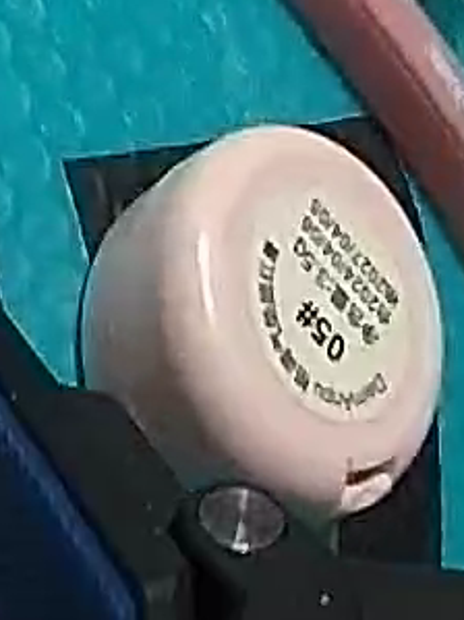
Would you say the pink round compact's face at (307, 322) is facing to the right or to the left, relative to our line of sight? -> Right.
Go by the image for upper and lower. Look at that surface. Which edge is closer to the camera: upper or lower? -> Lower.
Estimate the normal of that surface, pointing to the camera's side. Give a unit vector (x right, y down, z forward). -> x=0.64, y=-0.32, z=-0.70
